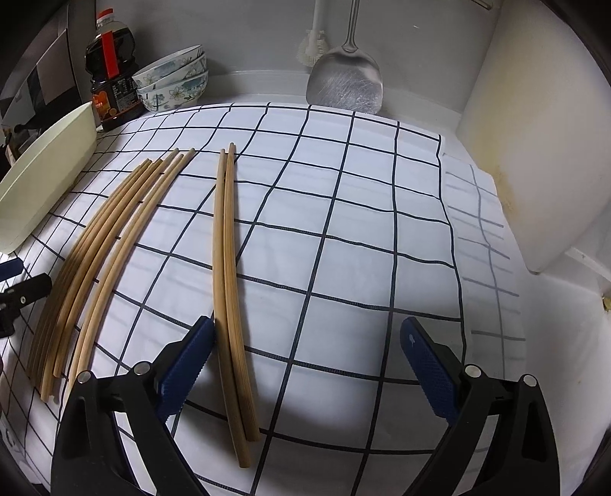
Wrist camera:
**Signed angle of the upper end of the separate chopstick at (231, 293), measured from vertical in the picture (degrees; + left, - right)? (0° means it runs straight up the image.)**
4

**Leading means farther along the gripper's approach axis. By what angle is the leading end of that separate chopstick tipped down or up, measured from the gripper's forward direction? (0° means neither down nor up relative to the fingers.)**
45 deg up

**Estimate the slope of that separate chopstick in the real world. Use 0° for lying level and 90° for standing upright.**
1 deg

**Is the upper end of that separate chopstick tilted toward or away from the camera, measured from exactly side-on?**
Away

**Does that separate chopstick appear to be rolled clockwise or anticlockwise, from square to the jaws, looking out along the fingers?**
Anticlockwise

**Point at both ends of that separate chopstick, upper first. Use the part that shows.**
(231, 142) and (254, 441)

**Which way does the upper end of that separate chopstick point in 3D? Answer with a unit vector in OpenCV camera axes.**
(-0.21, -0.81, 0.54)

